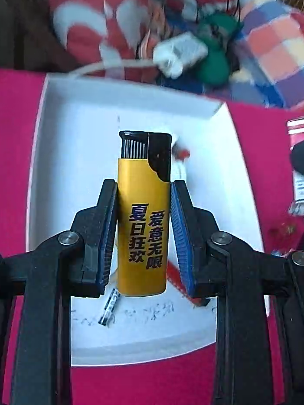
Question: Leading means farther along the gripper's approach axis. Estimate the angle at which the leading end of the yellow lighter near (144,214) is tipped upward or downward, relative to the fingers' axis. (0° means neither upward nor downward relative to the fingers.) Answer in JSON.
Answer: {"direction": "up", "degrees": 68}

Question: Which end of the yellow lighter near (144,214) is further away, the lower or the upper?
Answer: lower

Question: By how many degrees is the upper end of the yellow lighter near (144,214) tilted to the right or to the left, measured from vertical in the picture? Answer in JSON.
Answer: {"direction": "right", "degrees": 2}

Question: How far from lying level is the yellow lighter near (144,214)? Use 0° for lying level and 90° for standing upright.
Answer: 26 deg

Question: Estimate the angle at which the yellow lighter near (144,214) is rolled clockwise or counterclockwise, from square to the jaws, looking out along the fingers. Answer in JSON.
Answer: {"direction": "CW", "degrees": 2}

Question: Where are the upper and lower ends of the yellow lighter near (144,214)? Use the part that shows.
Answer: (147,130) and (140,297)

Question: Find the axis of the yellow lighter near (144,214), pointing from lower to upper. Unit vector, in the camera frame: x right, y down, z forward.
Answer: x=0.04, y=-0.99, z=-0.17

